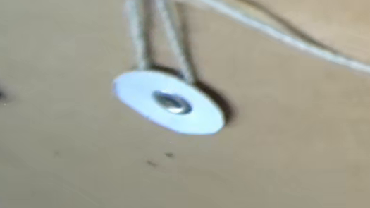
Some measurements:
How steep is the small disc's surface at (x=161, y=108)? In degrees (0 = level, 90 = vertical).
68°
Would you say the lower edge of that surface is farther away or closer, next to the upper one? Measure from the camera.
Farther away
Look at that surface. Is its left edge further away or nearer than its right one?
Further away
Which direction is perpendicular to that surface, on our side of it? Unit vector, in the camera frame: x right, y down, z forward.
x=-0.50, y=0.81, z=-0.32
